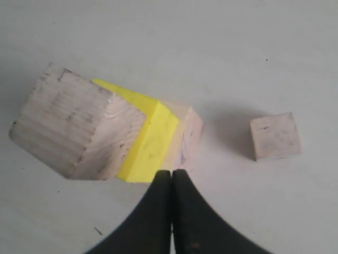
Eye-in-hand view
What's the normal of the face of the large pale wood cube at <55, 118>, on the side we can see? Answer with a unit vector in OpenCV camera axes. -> [-0.28, -0.20, -0.94]
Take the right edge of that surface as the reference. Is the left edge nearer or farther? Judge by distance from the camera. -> Farther
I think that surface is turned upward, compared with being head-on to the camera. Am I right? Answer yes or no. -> Yes
